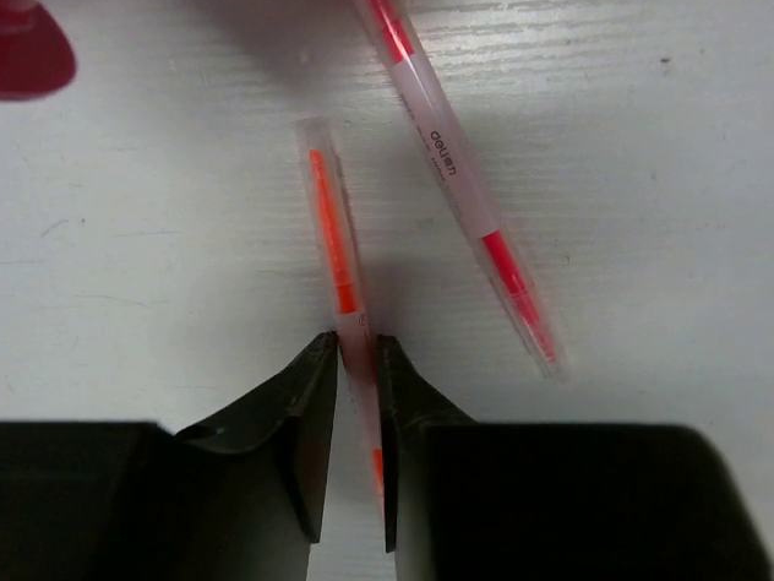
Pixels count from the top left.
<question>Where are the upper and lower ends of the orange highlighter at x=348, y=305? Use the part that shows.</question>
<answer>x=311, y=118 and x=386, y=494</answer>
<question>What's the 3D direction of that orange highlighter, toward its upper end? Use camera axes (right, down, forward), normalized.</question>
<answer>(-0.16, -0.93, -0.33)</answer>
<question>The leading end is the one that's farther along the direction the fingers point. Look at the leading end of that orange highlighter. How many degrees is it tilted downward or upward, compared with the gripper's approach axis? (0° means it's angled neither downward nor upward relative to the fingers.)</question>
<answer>59 deg upward</answer>
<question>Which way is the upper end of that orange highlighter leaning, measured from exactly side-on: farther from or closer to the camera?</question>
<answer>closer to the camera</answer>
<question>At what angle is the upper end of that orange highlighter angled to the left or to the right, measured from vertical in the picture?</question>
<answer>11 deg to the left</answer>
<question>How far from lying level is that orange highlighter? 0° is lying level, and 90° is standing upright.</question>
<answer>1 deg</answer>
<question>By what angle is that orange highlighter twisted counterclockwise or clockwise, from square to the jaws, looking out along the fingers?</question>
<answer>11 deg counterclockwise</answer>
